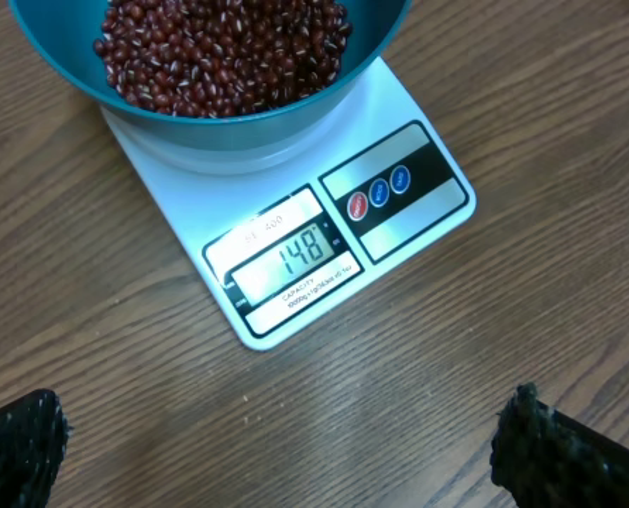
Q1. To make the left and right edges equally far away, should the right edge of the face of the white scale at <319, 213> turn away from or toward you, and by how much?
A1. turn it toward me by 8 degrees

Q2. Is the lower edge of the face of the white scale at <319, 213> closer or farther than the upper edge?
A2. closer

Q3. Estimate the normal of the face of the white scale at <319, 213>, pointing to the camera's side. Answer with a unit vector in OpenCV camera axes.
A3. (0.12, -0.14, -0.98)

